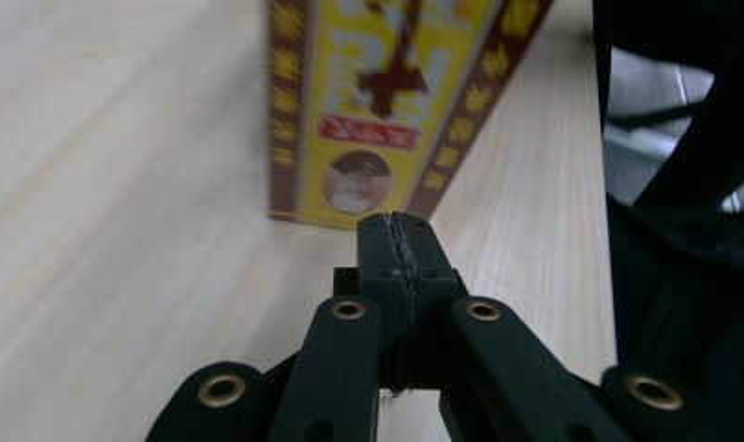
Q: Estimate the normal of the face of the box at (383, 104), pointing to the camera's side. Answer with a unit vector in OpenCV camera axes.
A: [-0.05, 0.81, -0.58]
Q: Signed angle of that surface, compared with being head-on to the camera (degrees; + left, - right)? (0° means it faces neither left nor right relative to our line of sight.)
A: 2
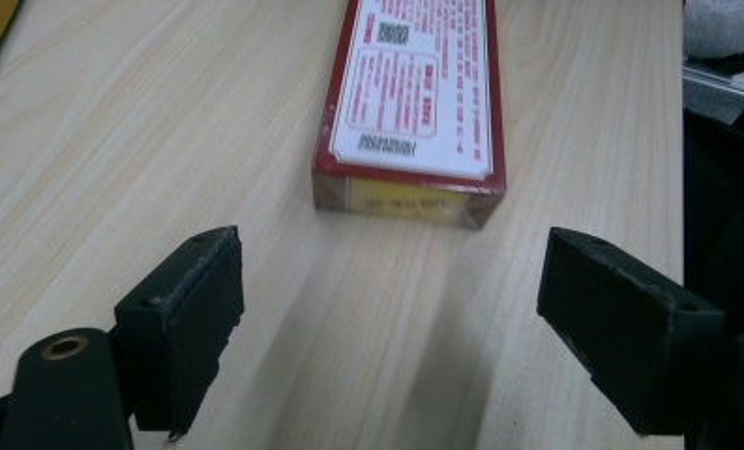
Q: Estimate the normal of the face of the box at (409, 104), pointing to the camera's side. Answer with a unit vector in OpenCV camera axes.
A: [0.08, -0.45, -0.89]
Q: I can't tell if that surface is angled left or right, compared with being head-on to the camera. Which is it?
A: right
